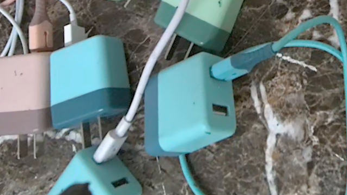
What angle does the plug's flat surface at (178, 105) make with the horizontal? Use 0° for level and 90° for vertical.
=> 19°.
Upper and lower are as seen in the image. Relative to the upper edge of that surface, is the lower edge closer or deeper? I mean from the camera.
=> Closer.
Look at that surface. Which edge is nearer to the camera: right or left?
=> Right.
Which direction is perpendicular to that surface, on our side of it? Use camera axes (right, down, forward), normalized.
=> x=-0.73, y=-0.14, z=-0.67
